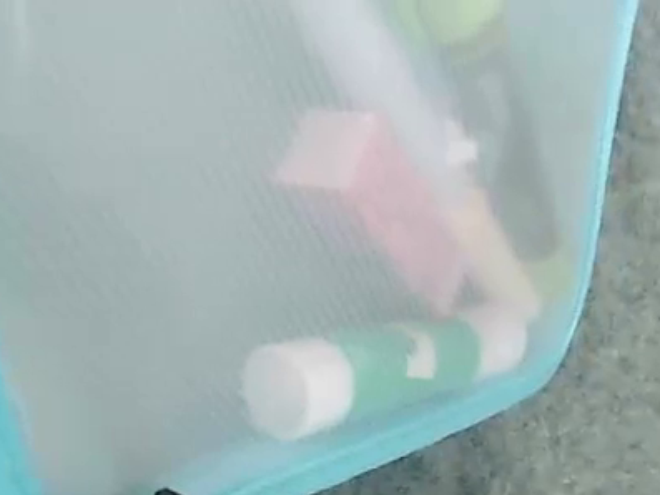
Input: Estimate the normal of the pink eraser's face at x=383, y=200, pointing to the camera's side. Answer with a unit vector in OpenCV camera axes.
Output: (0.45, -0.10, -0.89)
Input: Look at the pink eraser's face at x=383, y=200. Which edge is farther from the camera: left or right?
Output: The right edge
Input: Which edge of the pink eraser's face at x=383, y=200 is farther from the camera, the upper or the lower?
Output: The upper edge
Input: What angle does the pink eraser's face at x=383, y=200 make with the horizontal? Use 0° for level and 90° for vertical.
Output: 4°
